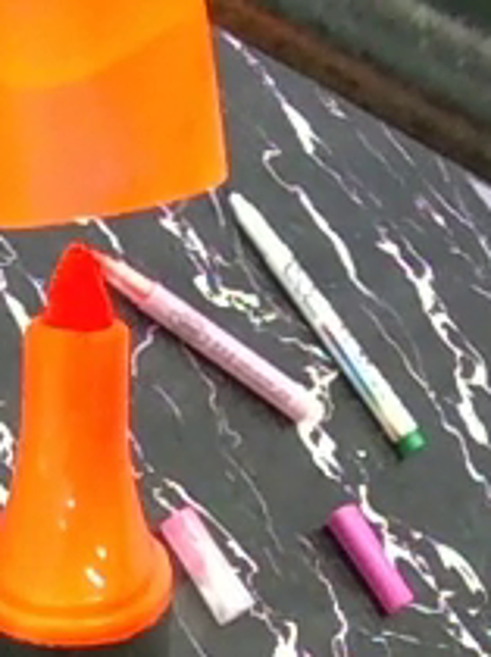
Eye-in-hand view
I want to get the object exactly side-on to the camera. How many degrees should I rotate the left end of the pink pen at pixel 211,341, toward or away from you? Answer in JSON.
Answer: {"turn": "away", "degrees": 11}
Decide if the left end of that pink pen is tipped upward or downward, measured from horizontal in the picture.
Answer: up
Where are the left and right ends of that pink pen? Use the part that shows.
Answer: 99,261 and 321,420
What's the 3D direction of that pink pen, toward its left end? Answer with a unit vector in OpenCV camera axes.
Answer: [-0.80, -0.57, -0.21]
